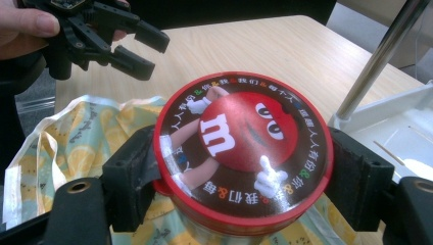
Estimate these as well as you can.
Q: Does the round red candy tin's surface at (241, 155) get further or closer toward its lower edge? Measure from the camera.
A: Closer.
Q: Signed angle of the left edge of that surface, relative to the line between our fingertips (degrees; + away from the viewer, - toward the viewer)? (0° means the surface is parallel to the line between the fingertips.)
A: -3
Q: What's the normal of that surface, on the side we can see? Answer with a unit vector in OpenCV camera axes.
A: [0.06, -0.55, -0.84]
